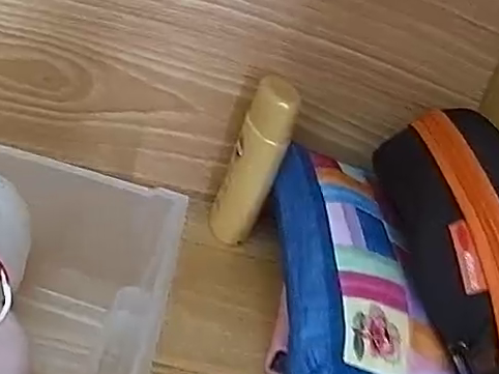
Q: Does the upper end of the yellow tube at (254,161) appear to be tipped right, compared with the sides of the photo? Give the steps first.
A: Ends: upper (283,78); lower (223,244)
Result: Yes.
